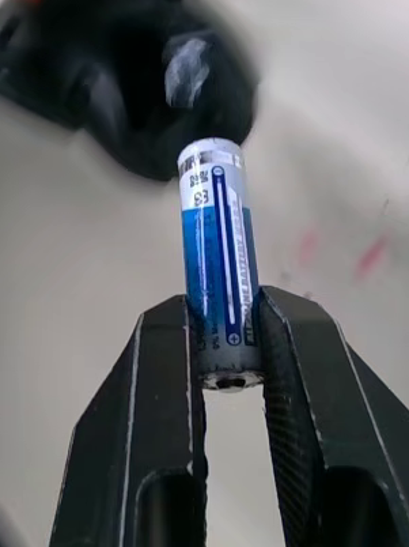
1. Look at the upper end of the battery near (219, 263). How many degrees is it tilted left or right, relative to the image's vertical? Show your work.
Ends: upper (206, 139); lower (231, 387)
Result: left by 6 degrees
